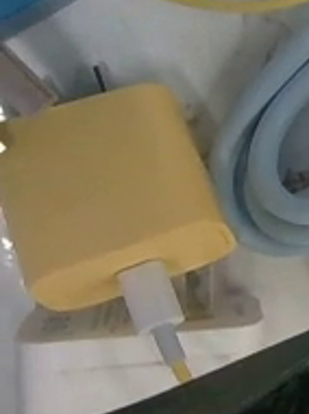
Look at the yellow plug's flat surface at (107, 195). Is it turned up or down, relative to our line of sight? up
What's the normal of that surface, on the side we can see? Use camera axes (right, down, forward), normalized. (-0.12, -0.25, -0.96)
